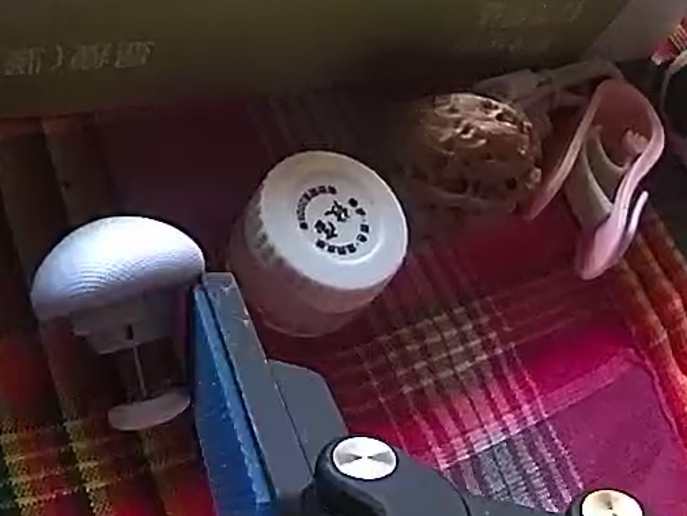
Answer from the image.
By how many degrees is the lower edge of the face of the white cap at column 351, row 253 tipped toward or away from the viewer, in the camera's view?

toward the viewer by 31 degrees

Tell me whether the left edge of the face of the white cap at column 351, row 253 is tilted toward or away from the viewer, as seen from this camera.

toward the viewer

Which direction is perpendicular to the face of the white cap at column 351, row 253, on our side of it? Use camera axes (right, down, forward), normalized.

x=0.40, y=-0.46, z=-0.79

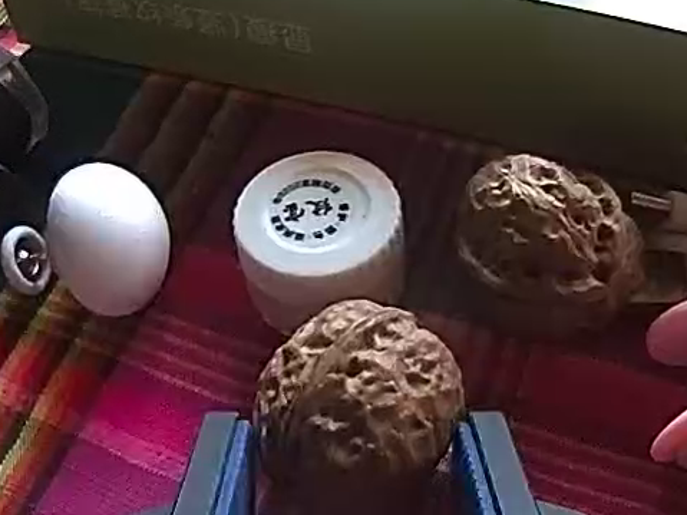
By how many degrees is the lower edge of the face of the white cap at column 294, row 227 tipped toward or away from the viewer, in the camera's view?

toward the viewer by 40 degrees

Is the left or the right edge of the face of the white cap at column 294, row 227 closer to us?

the right edge

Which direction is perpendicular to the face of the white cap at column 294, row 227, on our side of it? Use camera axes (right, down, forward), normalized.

x=-0.09, y=-0.61, z=-0.79

